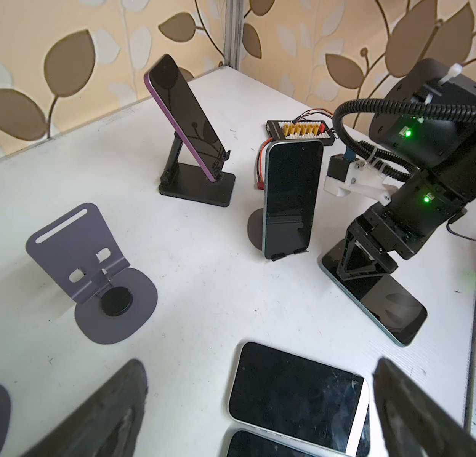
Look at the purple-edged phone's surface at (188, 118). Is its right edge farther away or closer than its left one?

farther away

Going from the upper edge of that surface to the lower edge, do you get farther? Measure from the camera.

no

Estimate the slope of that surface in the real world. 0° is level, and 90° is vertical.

57 degrees

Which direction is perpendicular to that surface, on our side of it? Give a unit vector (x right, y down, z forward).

(0.86, -0.19, -0.47)

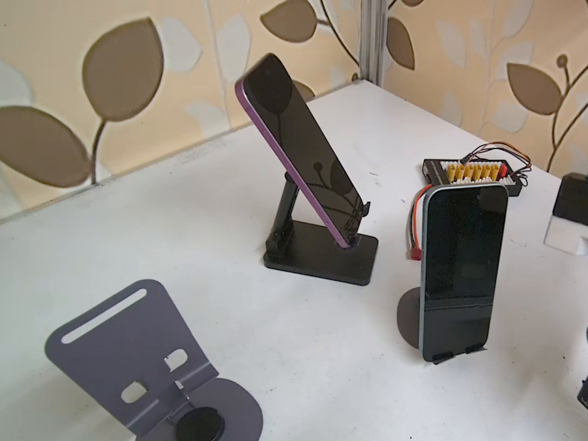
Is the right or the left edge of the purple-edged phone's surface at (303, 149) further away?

the right edge

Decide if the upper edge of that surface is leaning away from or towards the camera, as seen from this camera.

away from the camera

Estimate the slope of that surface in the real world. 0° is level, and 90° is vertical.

57 degrees

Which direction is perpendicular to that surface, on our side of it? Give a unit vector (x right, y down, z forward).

(0.74, -0.31, -0.60)

